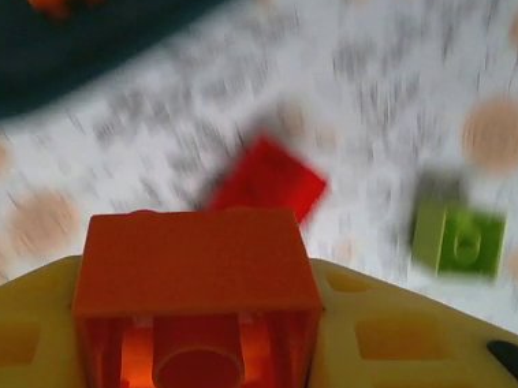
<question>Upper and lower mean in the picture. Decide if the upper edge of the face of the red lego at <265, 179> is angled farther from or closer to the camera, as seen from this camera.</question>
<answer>Farther from the camera.</answer>
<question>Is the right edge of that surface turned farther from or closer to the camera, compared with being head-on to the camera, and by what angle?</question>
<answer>Closer to the camera by 34°.</answer>
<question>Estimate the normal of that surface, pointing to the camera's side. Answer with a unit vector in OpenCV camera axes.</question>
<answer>(-0.53, -0.32, -0.78)</answer>
